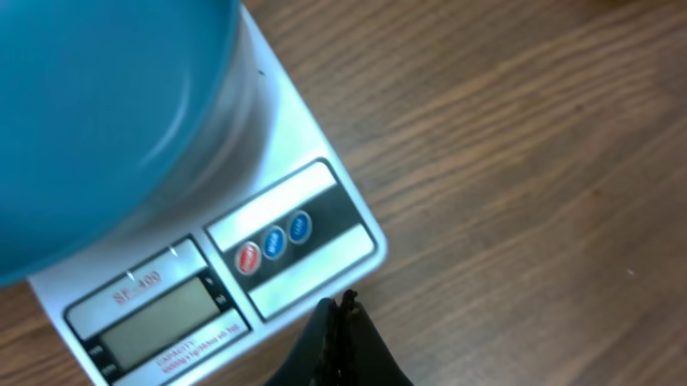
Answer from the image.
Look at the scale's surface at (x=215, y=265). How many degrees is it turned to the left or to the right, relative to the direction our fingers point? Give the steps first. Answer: Normal (right, down, forward): x=0.11, y=-0.01, z=-0.99
Fingers: x=0.01, y=-0.44, z=0.90
Result: To the right by 7°
